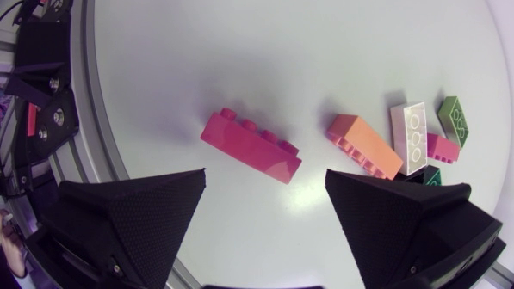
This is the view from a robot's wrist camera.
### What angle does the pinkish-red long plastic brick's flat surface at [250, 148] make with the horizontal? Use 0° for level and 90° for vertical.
1 degree

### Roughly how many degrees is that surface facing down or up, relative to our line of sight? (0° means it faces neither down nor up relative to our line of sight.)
down by 11 degrees

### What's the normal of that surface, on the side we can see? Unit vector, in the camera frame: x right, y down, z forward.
(0.04, 0.17, -0.98)

